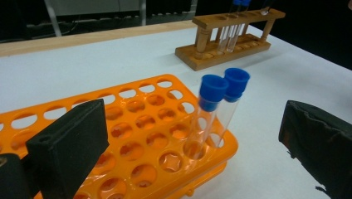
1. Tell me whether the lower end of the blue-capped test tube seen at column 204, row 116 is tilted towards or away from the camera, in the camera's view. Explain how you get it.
Ends: lower column 190, row 158; upper column 217, row 76
Axis, upper to lower (right, down, forward): [-0.12, 0.74, 0.66]
Result: Away from the camera
